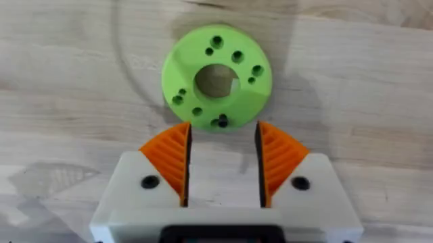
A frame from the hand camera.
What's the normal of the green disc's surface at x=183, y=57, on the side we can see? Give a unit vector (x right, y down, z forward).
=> (-0.02, 0.49, -0.87)
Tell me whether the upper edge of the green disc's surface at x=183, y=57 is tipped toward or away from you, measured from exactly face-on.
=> Toward.
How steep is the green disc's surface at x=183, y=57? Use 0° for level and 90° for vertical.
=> 0°.
